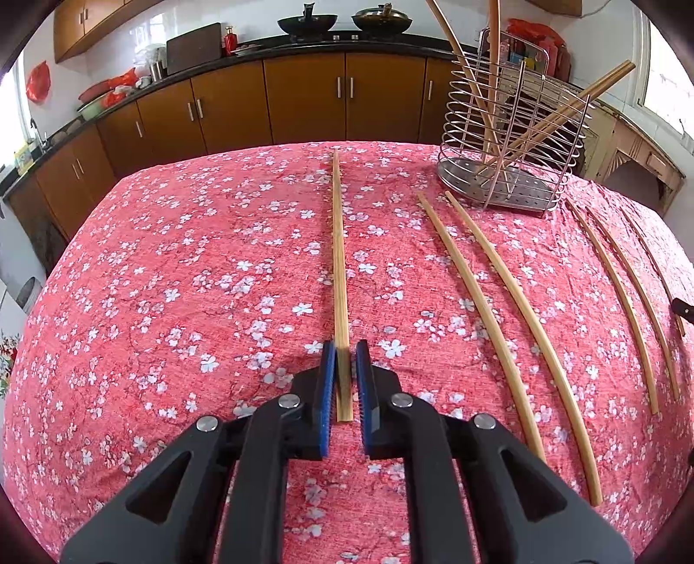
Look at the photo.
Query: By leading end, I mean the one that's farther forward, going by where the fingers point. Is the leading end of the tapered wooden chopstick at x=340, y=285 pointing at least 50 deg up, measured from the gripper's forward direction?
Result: nope
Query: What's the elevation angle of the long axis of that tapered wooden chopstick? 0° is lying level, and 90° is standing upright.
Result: 1 deg
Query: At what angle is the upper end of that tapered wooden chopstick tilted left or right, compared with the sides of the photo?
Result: 2 deg left
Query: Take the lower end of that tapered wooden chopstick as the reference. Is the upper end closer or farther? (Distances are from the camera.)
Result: farther
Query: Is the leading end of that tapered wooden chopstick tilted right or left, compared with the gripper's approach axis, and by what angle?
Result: 3 deg left
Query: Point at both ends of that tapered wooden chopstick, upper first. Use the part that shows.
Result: x=335, y=149 and x=345, y=421
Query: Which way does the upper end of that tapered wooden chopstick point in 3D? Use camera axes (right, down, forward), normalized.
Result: x=-0.05, y=-0.77, z=0.64
